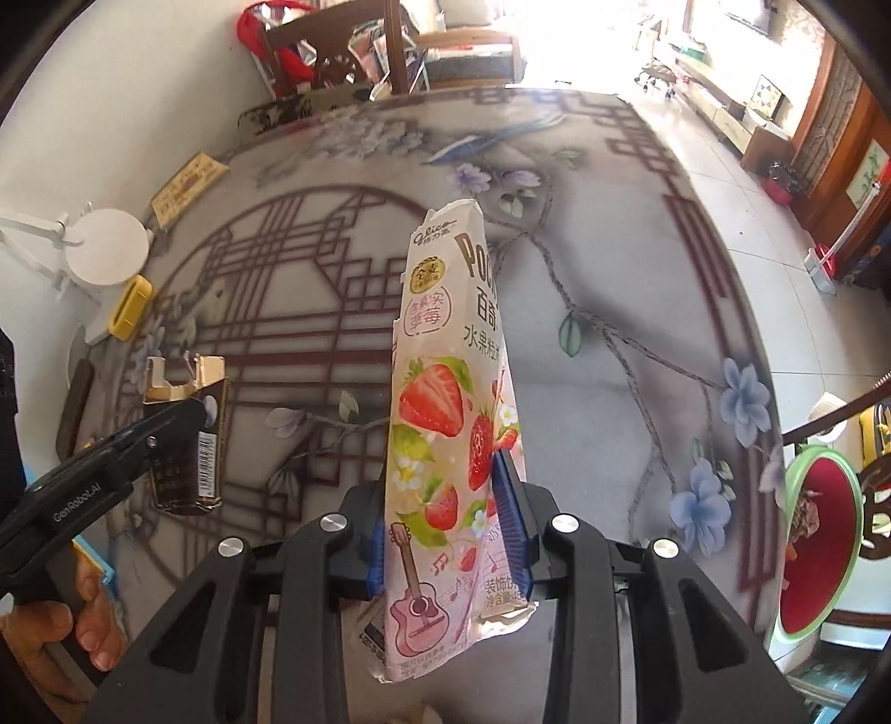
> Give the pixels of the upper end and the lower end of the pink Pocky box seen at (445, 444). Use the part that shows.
(459, 199) and (429, 684)
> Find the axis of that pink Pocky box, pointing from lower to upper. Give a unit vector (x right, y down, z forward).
[0.06, -0.95, 0.29]
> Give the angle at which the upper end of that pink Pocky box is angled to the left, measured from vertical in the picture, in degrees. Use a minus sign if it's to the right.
-4
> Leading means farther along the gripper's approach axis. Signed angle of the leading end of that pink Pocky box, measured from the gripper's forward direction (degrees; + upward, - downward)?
61
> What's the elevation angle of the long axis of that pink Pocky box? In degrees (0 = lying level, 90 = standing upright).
6°
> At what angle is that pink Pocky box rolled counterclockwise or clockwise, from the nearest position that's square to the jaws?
4° CW
